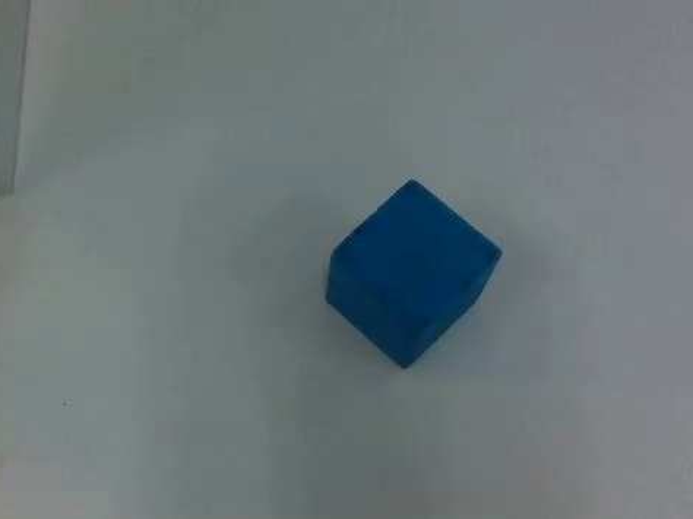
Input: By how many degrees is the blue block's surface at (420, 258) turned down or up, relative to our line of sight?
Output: 27° up
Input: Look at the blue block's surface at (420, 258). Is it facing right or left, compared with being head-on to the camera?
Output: right
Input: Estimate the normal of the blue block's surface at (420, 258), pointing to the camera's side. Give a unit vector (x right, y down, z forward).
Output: [0.07, -0.45, -0.89]
